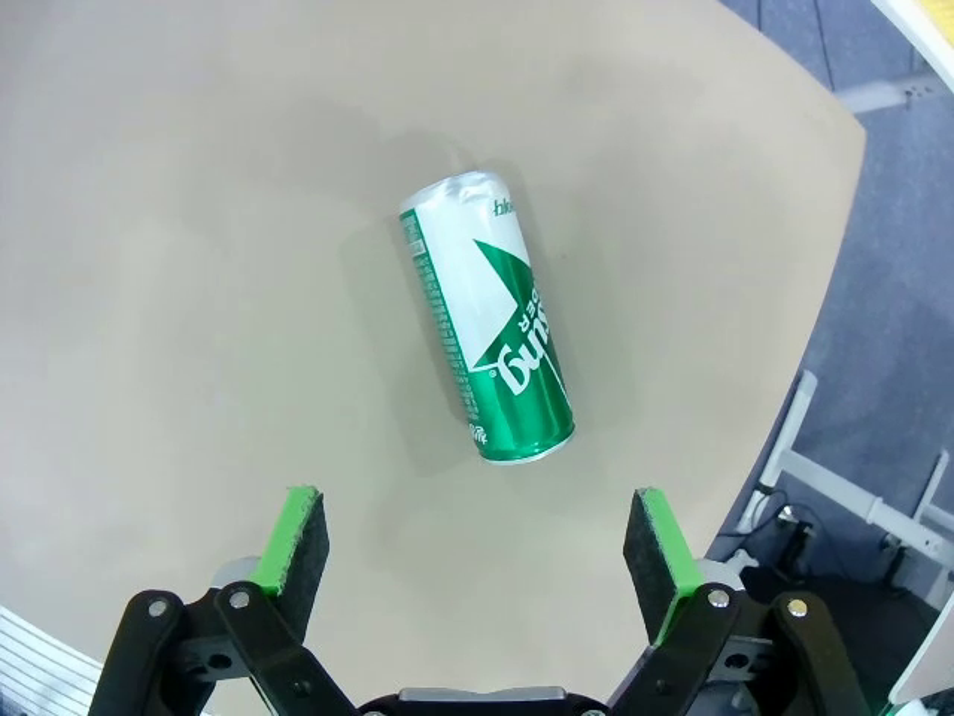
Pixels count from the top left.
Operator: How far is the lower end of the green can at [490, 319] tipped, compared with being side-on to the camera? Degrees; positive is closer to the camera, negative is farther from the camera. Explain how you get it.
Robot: Ends: lower [529, 461]; upper [451, 177]
Axis, upper to lower (right, down, forward): (0.27, 0.95, 0.18)
Result: -7
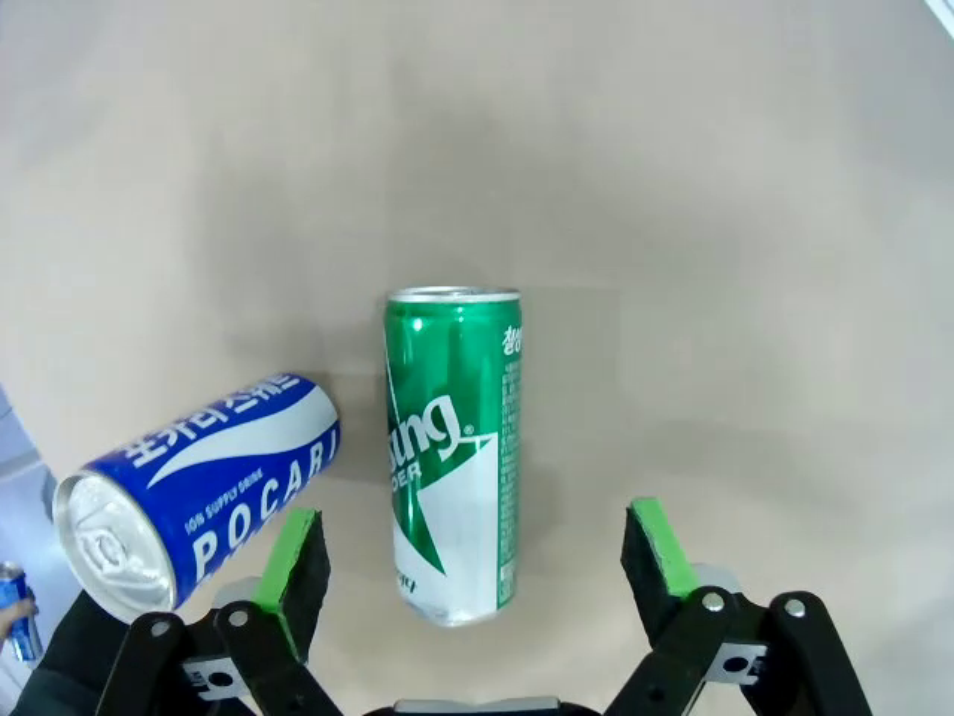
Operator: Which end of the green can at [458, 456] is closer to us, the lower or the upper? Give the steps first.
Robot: Ends: upper [461, 286]; lower [455, 625]
Axis, lower to upper (right, down, forward): (0.03, -0.98, -0.20)
Result: upper
